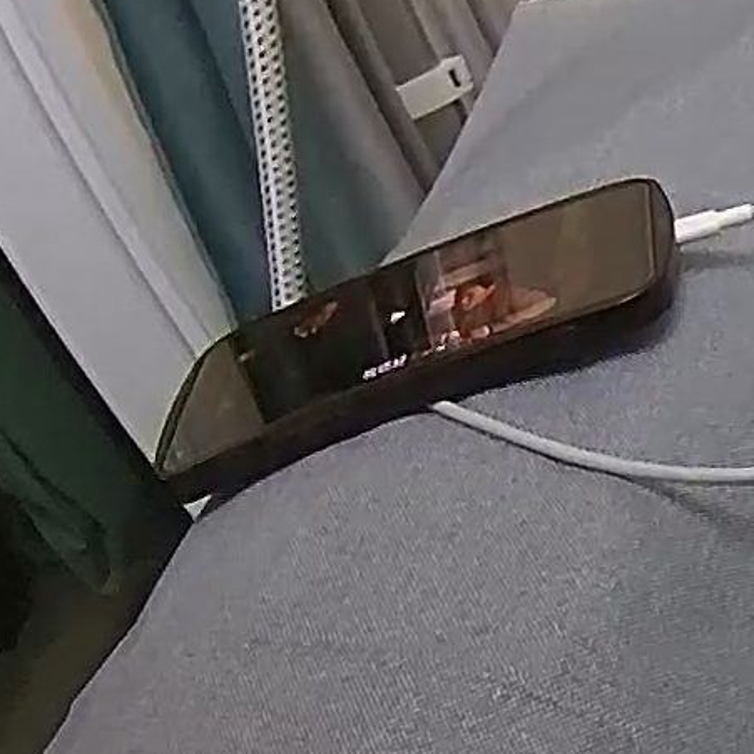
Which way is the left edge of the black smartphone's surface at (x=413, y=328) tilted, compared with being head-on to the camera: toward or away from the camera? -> away
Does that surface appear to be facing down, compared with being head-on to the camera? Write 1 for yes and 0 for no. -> 0
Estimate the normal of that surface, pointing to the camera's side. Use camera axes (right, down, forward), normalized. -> [-0.43, -0.77, -0.47]
